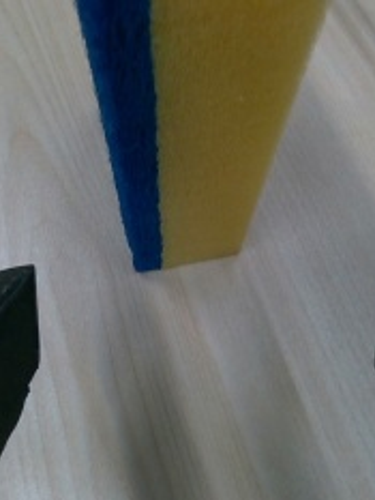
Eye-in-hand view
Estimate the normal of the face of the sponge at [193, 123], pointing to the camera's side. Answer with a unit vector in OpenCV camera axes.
x=0.24, y=0.90, z=-0.35
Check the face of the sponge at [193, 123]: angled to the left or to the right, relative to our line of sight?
Right
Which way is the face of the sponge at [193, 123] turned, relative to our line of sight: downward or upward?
Down
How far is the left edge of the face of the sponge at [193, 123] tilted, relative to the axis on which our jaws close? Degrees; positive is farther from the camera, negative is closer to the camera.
-13
